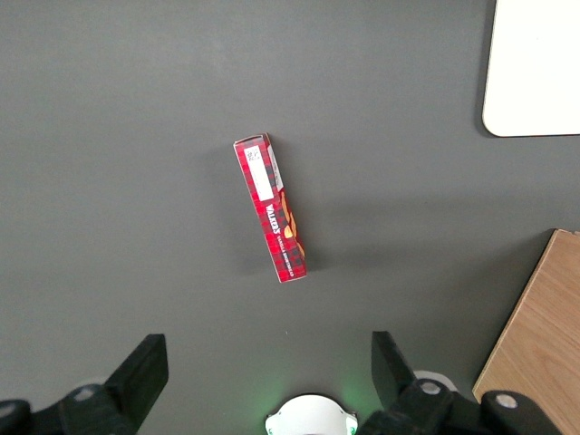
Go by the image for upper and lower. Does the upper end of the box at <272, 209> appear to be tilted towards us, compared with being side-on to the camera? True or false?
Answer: true
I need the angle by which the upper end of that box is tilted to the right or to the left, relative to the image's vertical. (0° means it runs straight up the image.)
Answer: 18 degrees left
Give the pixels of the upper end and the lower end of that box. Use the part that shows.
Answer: <248, 137> and <295, 279>
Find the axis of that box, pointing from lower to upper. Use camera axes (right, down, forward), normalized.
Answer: x=-0.29, y=-0.92, z=-0.27
